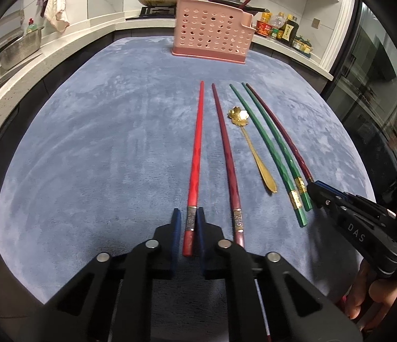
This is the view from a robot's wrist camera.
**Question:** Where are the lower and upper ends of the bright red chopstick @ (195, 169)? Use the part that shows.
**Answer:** (187, 256) and (202, 81)

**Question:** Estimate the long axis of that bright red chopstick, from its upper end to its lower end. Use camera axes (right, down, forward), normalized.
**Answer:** (-0.06, 0.85, -0.52)

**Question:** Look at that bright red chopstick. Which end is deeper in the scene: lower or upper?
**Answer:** The upper end.

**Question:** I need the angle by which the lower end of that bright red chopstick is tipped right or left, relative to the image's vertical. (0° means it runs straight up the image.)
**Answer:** 5 deg left.

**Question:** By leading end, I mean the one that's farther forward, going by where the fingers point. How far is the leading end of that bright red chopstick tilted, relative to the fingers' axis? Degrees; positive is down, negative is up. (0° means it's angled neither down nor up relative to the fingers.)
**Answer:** -43

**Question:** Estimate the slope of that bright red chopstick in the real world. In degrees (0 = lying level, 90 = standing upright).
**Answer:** 0 deg.

